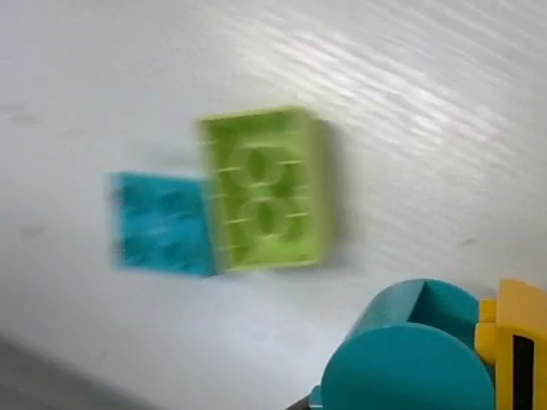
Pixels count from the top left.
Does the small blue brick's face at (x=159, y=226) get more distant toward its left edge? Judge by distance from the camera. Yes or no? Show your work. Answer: Normal (right, down, forward): x=-0.40, y=0.04, z=-0.91
Result: yes
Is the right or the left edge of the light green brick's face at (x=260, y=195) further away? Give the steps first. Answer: Normal (right, down, forward): x=-0.32, y=0.00, z=-0.95
Result: the left edge
